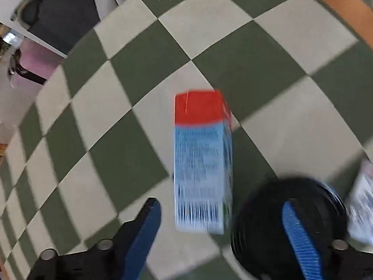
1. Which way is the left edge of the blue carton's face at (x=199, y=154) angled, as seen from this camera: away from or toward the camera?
away
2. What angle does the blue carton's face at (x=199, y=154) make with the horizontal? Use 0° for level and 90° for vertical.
3 degrees
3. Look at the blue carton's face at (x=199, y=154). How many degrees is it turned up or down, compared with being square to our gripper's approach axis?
up by 21 degrees
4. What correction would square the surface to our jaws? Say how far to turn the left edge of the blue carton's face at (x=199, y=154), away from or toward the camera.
turn it toward the camera by 9 degrees
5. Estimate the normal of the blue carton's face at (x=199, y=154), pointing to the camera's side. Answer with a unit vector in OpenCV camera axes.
(-0.31, -0.13, -0.94)
